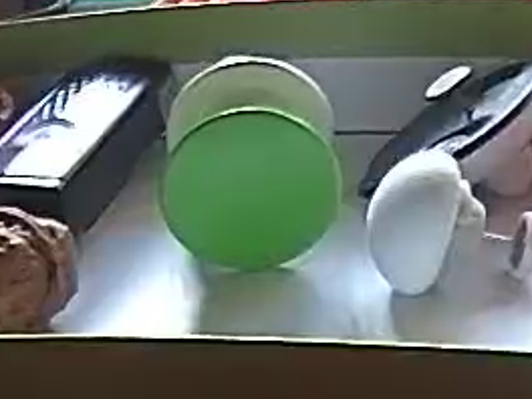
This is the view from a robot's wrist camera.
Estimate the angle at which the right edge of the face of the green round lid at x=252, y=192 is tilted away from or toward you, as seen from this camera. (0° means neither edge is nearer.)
Away from me by 1 degree

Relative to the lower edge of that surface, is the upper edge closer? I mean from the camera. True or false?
True

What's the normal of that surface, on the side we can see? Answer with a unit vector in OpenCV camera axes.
[0.03, 0.40, -0.92]

